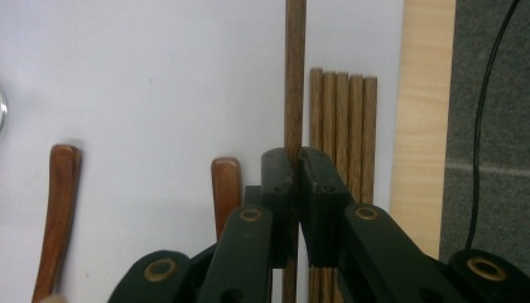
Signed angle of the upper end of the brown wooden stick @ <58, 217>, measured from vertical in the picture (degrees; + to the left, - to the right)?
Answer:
-8
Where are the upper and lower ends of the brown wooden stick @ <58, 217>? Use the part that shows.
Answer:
<68, 145> and <47, 299>
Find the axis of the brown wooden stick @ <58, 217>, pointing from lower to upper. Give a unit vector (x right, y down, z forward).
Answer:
(0.07, -0.99, 0.08)
